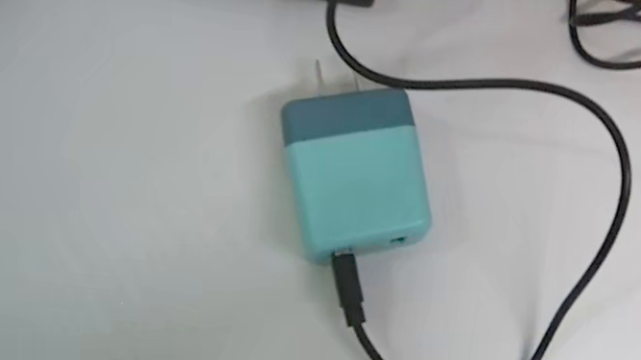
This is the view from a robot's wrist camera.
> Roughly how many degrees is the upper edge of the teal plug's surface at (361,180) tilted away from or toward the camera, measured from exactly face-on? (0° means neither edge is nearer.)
17° away
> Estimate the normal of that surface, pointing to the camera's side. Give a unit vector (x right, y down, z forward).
(-0.02, -0.29, -0.96)
